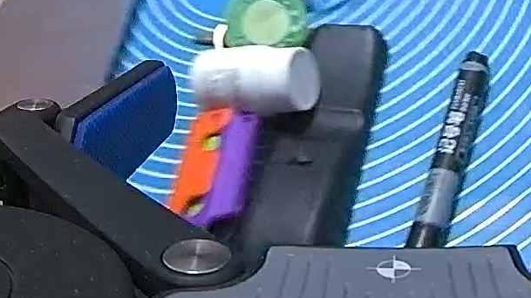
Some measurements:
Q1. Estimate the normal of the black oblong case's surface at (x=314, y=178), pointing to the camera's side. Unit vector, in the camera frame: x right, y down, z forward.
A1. x=-0.23, y=-0.59, z=-0.77

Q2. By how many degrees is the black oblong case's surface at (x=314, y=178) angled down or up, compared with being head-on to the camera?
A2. up by 34°

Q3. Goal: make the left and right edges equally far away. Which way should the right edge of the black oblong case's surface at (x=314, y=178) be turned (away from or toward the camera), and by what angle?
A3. turn it away from the camera by 12°

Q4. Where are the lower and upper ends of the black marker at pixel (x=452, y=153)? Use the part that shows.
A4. (x=424, y=251) and (x=478, y=54)

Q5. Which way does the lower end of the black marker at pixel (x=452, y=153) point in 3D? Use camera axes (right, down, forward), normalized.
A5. x=-0.39, y=0.82, z=-0.42

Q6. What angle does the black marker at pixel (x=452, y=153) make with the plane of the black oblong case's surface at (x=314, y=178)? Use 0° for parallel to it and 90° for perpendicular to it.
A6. 4°

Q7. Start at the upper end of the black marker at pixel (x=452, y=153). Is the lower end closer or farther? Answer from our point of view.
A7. closer

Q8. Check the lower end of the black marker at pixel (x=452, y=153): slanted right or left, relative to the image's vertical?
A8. left

